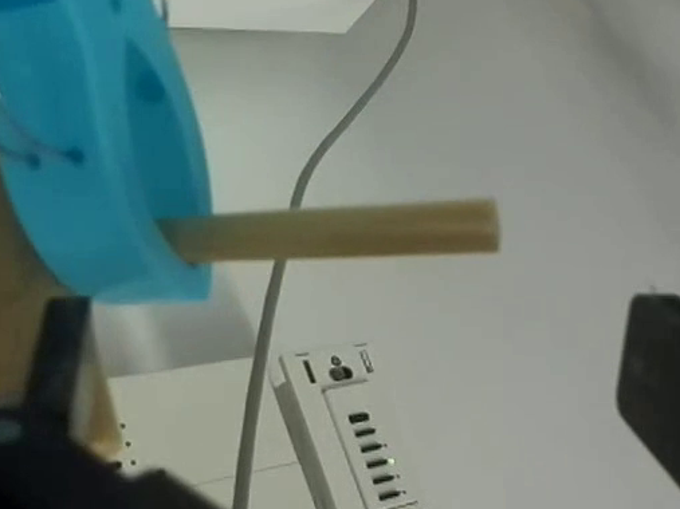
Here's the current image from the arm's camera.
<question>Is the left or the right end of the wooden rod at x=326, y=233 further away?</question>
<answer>left</answer>
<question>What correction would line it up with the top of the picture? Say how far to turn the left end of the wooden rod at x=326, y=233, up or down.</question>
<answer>turn it 3° up</answer>
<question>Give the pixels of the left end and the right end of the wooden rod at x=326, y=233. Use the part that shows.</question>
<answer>x=162, y=242 and x=499, y=223</answer>
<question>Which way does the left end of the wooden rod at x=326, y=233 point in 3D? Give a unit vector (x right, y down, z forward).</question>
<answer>x=-0.89, y=0.04, z=0.46</answer>
